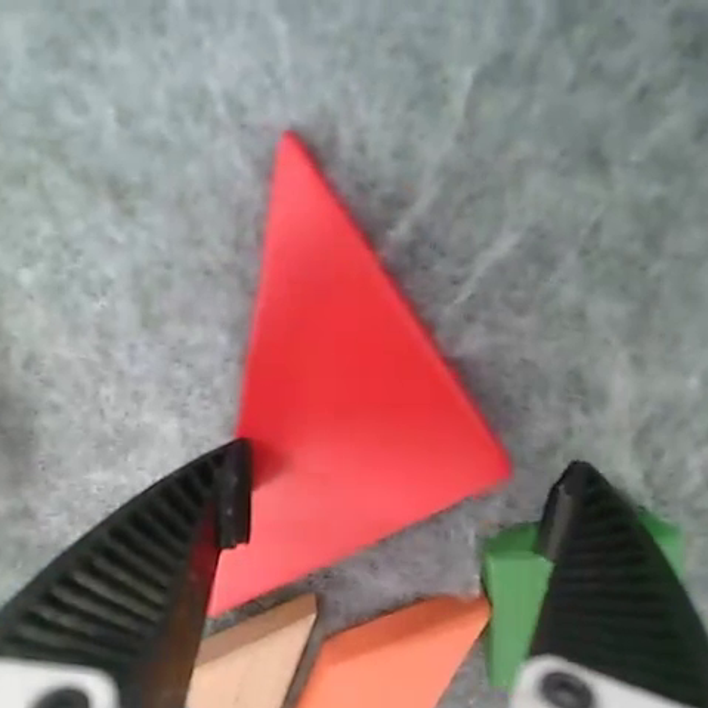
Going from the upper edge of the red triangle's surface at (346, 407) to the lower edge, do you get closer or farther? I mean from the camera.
Farther.
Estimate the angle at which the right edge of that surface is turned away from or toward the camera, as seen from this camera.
Toward by 6 degrees.
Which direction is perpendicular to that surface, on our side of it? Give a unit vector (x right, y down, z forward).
x=-0.08, y=0.34, z=-0.94
